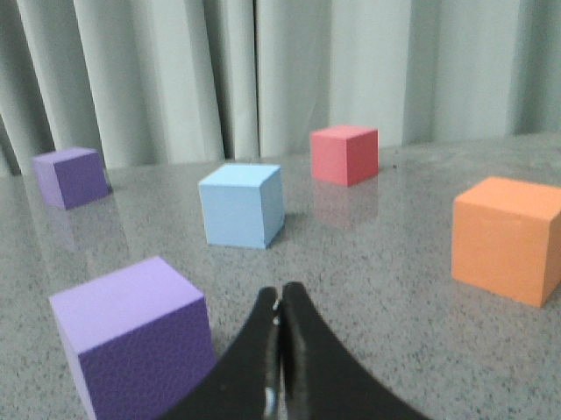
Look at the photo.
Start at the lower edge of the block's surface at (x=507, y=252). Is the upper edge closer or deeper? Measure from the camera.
closer
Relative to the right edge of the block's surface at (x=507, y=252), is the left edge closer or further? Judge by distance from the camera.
further
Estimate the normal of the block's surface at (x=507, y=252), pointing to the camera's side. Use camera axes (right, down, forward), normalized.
[-0.73, 0.31, -0.60]
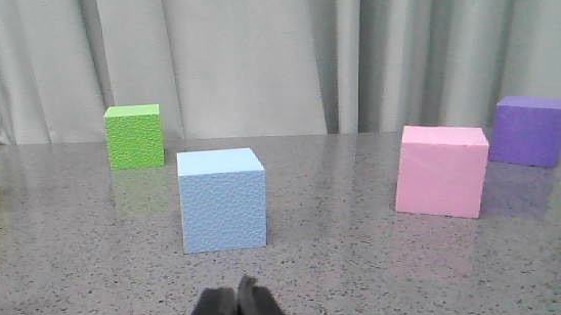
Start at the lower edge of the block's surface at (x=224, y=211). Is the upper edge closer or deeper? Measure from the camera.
closer
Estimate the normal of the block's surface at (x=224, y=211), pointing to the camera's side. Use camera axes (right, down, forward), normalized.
[0.21, 0.27, -0.94]
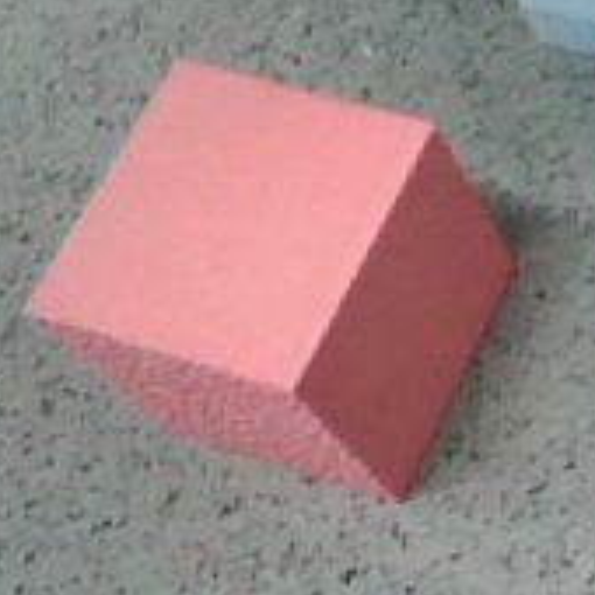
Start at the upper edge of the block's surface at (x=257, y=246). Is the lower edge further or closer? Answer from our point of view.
closer
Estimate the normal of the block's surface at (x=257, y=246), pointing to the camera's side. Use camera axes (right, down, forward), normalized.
[-0.37, -0.44, -0.82]
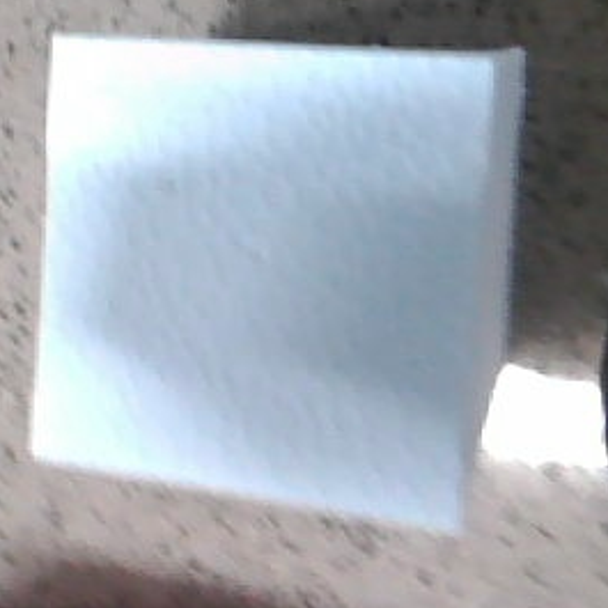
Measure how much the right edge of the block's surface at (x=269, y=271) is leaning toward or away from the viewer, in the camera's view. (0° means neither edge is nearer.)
16 degrees toward
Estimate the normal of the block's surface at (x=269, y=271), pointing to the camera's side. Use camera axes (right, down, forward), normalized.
[-0.25, 0.22, -0.94]
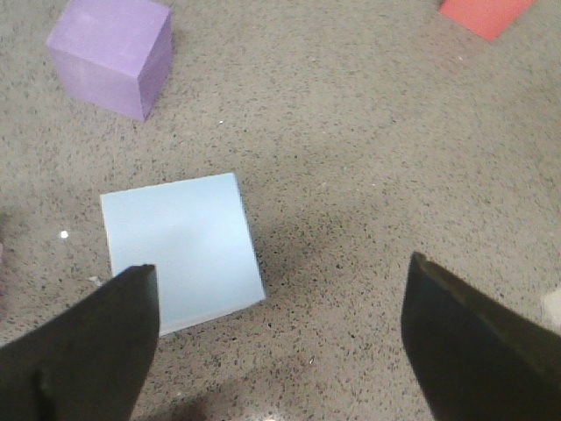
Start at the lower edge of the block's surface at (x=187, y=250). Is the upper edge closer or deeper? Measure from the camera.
deeper
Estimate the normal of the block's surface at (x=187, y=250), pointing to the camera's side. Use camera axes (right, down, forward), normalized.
[0.22, -0.28, -0.93]
